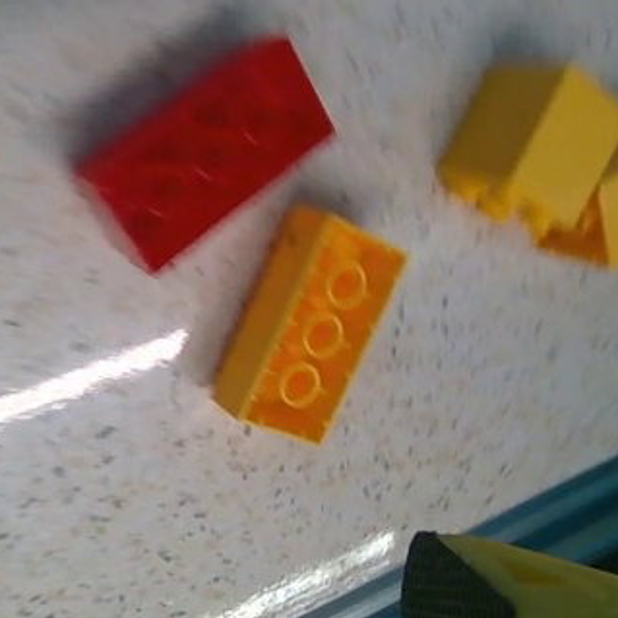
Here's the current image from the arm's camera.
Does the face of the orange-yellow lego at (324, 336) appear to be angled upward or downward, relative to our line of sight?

downward

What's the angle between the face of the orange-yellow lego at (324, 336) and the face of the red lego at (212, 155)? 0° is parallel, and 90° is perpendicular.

2 degrees

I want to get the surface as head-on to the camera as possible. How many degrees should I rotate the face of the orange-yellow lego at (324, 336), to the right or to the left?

turn it to the left by 32 degrees

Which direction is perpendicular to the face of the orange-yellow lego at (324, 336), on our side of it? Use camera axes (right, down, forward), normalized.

[0.49, 0.23, -0.84]

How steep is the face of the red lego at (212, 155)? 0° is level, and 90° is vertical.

2 degrees

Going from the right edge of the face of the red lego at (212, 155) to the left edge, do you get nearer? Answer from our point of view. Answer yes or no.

yes

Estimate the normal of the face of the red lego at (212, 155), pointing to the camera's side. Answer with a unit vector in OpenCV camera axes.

[0.52, 0.23, -0.82]

